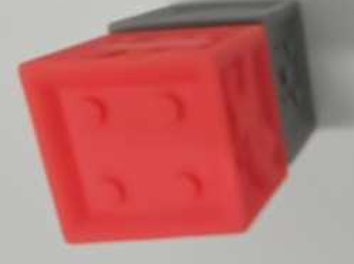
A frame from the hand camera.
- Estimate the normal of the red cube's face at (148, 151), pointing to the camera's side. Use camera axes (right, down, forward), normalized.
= x=-0.37, y=0.24, z=-0.90
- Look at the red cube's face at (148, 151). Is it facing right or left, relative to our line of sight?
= left
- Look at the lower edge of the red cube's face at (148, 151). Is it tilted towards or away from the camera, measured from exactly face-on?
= away from the camera
